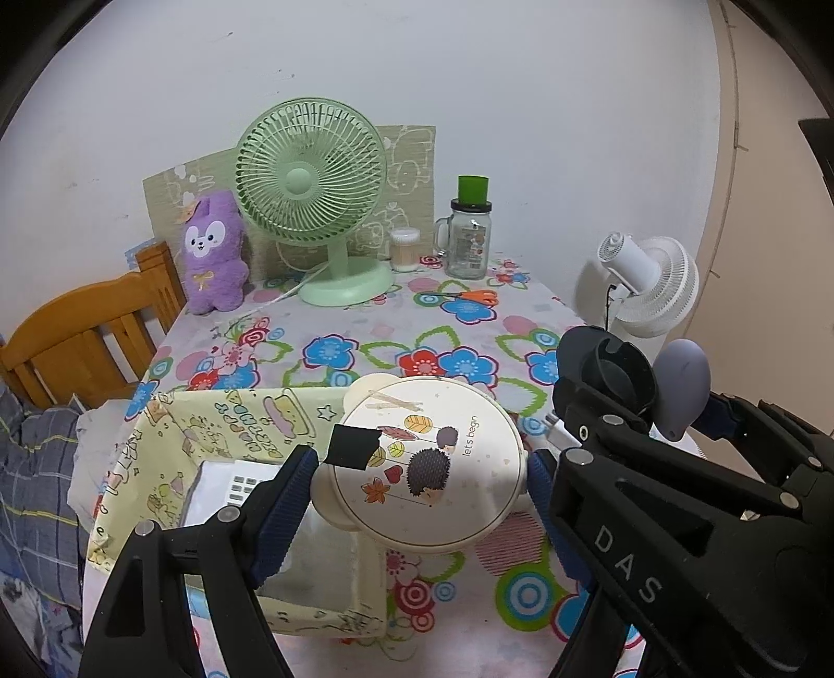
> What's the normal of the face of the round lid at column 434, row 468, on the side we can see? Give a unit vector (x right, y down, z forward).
[0.01, -0.70, -0.72]
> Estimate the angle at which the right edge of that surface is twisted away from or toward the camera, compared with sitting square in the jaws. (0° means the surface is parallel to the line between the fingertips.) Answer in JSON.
{"direction": "none", "degrees": 0}
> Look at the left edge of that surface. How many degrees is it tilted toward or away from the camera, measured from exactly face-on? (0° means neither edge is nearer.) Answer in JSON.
{"direction": "toward", "degrees": 4}
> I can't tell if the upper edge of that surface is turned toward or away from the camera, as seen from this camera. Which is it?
Away
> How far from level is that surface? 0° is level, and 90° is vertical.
10 degrees
